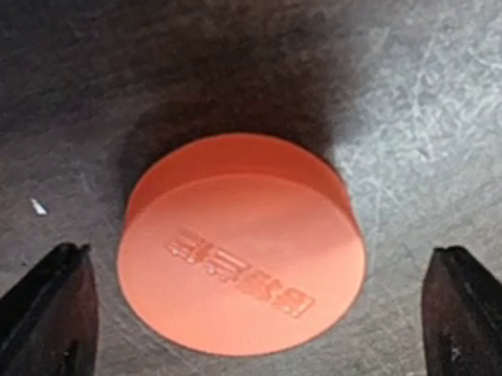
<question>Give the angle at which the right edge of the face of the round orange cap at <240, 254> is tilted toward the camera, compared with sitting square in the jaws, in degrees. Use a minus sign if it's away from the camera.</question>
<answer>-3</answer>
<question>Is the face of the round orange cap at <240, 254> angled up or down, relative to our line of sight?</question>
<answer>Down.</answer>
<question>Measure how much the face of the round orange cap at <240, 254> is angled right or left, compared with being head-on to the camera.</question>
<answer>Right by 1 degree.</answer>
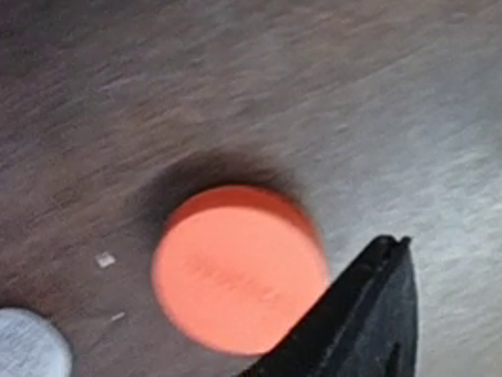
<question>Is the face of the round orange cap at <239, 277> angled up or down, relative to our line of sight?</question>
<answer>Down.</answer>
